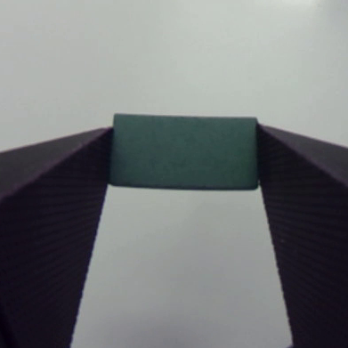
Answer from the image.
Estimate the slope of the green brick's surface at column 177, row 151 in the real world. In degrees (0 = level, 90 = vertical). 10 degrees
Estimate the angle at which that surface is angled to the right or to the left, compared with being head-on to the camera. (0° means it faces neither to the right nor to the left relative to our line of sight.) left by 3 degrees
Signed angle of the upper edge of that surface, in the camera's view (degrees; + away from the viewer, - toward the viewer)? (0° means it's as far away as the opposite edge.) 5
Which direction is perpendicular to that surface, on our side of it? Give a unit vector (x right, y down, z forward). x=-0.06, y=-0.03, z=-1.00
